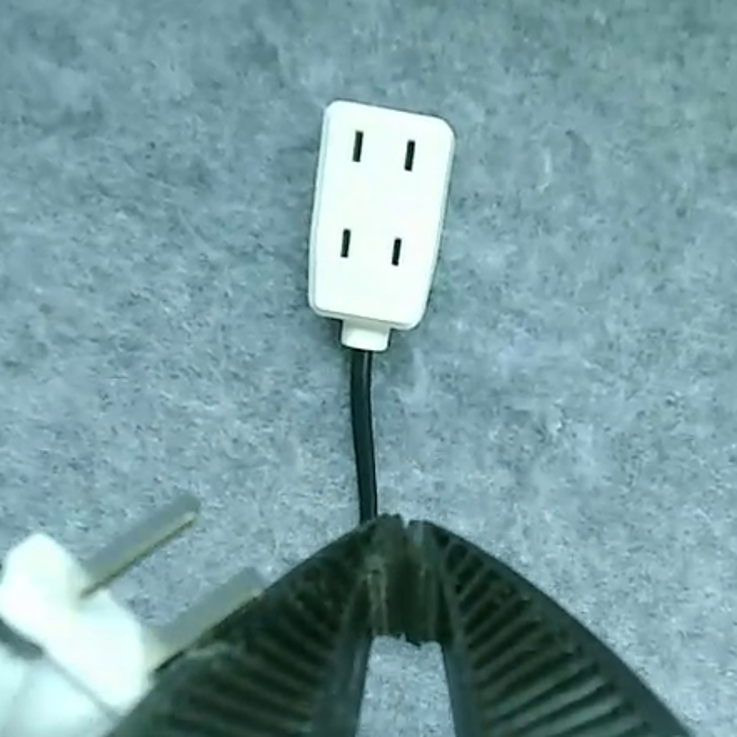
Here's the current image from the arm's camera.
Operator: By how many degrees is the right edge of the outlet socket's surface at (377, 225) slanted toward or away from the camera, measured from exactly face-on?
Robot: 9° toward
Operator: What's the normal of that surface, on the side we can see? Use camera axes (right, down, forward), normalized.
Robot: x=-0.16, y=0.16, z=-0.97
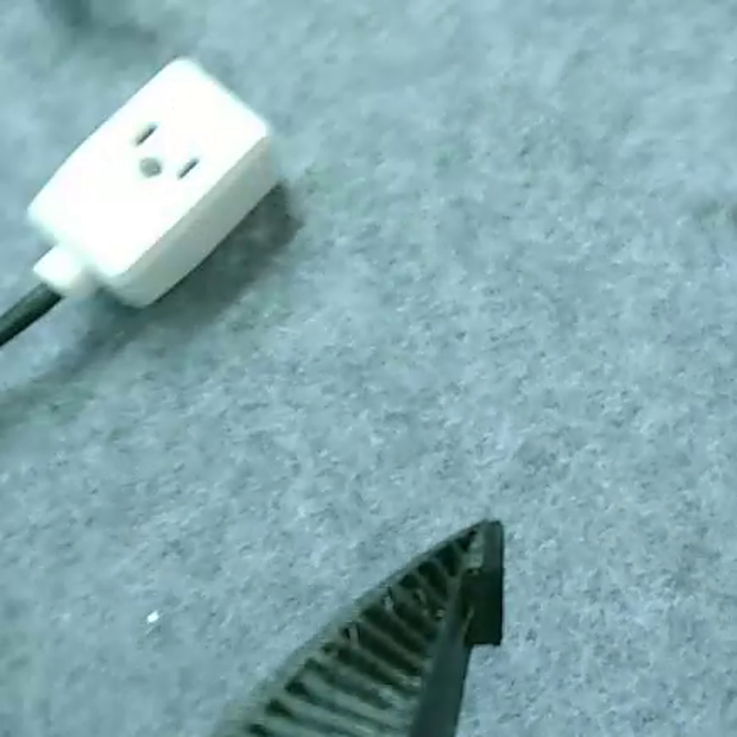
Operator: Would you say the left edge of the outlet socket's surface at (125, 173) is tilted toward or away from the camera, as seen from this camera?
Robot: Away
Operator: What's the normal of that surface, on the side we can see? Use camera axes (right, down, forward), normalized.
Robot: x=-0.08, y=-0.19, z=-0.98
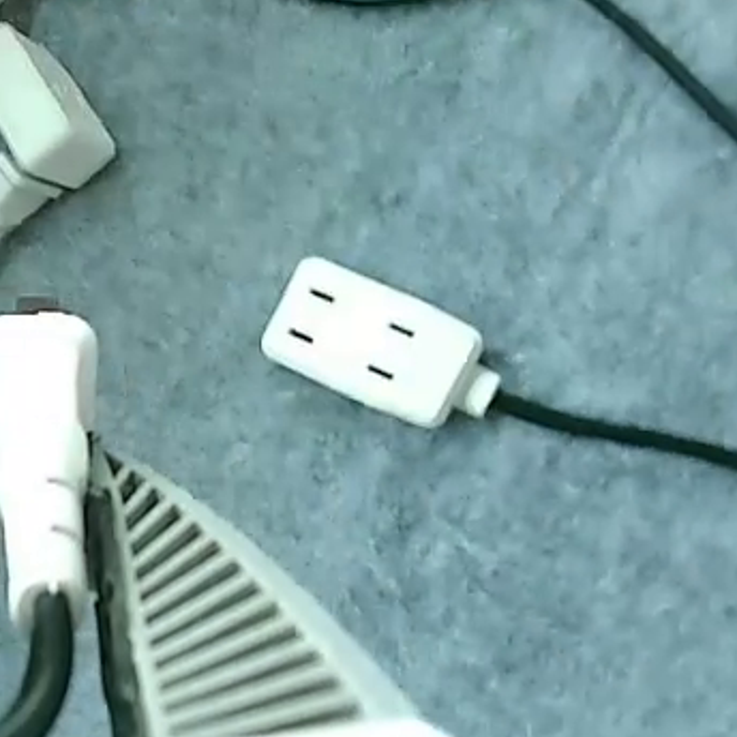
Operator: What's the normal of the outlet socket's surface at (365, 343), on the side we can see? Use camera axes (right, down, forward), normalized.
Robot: x=-0.08, y=-0.08, z=-0.99
